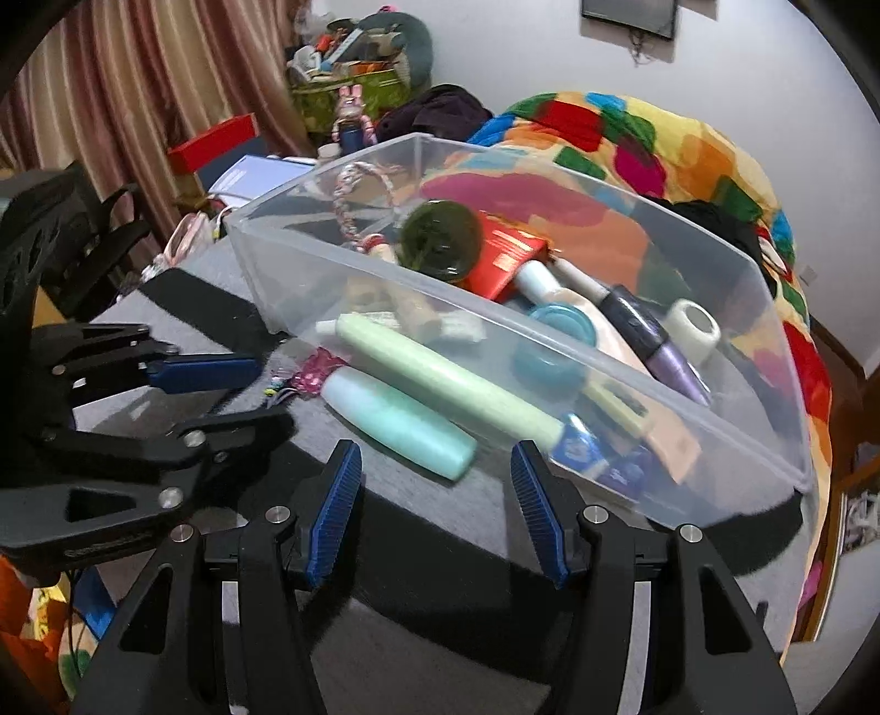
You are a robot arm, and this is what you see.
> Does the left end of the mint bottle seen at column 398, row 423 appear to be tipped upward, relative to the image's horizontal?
Yep
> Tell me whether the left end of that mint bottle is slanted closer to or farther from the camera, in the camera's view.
Farther from the camera
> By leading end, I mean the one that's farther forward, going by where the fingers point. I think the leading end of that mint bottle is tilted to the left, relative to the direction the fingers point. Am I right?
Yep
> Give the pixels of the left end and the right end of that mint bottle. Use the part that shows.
column 327, row 377 and column 470, row 466
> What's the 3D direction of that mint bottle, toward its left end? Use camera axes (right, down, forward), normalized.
x=-0.84, y=-0.44, z=0.32
